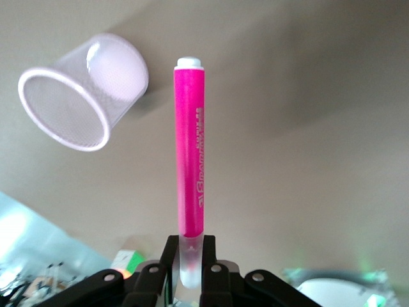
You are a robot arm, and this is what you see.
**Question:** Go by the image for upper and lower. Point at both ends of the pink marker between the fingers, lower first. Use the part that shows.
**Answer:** [192, 288] and [189, 57]

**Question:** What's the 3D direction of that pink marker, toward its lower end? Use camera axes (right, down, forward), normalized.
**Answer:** [-0.01, 0.95, 0.32]

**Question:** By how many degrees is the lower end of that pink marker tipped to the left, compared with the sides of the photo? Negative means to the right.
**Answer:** -1

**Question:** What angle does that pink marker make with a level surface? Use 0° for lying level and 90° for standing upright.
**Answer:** 26°

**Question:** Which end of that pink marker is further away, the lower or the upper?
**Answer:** Lower

